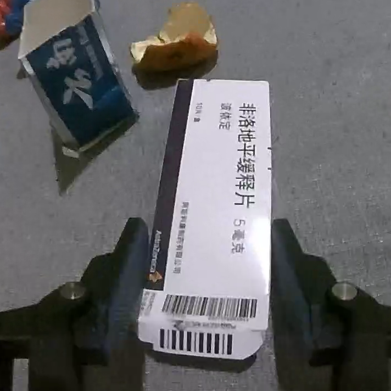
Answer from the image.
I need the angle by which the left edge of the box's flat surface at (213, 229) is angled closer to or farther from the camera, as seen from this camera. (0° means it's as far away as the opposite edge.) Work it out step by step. Normal (right, down, forward): (-0.15, -0.45, -0.88)
Result: farther by 6 degrees
